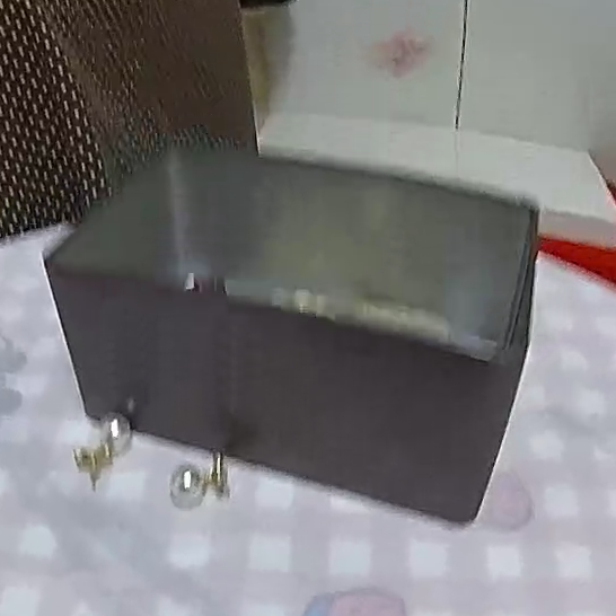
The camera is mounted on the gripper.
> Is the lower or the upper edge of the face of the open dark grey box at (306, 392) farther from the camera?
lower
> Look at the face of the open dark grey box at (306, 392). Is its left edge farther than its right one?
yes
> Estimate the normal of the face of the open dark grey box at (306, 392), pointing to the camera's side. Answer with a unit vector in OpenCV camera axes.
(-0.30, 0.56, -0.77)
